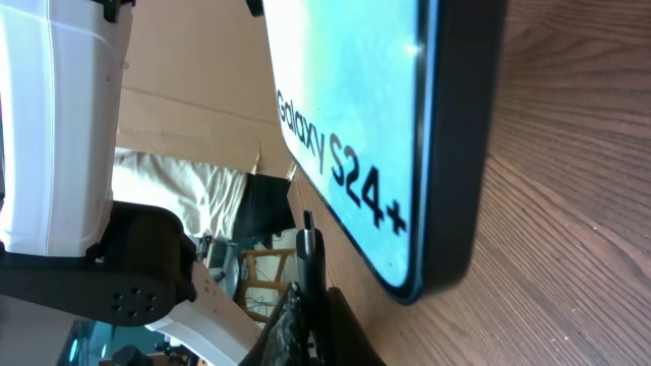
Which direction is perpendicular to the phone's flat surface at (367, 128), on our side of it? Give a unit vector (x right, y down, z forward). [-0.94, 0.15, -0.30]
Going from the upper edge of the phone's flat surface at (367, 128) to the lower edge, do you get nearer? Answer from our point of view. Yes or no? no
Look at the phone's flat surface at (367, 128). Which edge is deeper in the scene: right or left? left
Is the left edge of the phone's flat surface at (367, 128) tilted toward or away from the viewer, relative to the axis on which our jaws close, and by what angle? 70° away
